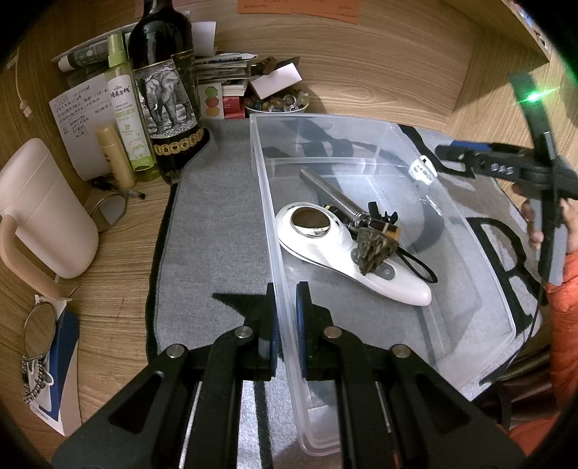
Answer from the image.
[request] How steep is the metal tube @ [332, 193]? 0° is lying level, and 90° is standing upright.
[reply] 7 degrees
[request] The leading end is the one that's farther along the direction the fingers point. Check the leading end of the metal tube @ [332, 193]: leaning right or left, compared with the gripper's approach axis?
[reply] left
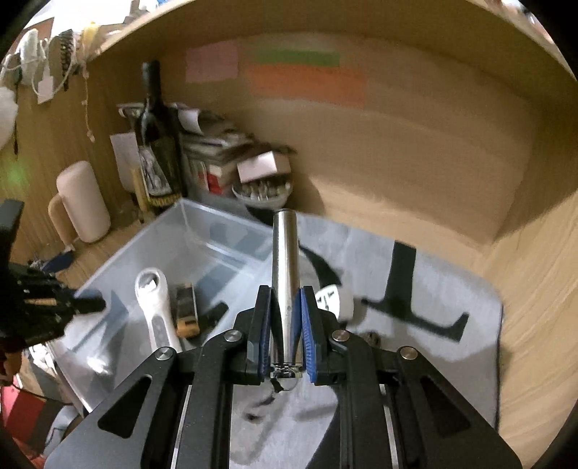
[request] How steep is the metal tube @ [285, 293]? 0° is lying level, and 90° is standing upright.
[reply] 16 degrees
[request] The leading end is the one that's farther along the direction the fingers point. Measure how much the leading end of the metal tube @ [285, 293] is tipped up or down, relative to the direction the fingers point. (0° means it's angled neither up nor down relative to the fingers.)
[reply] up by 43 degrees
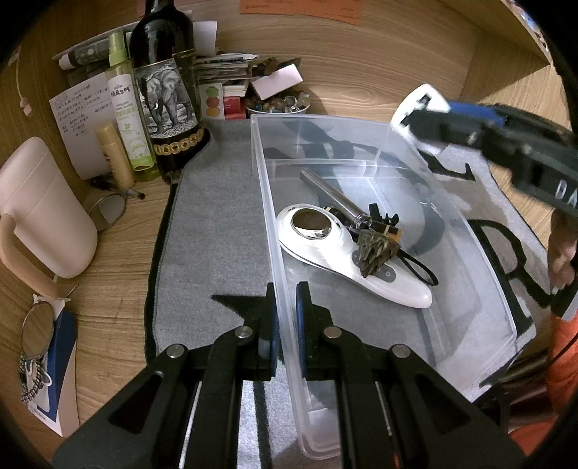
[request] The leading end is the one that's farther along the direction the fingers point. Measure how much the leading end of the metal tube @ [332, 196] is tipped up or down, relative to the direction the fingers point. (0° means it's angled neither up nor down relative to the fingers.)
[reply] up by 25 degrees
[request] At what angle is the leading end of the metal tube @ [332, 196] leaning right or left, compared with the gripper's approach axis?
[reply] left by 28 degrees
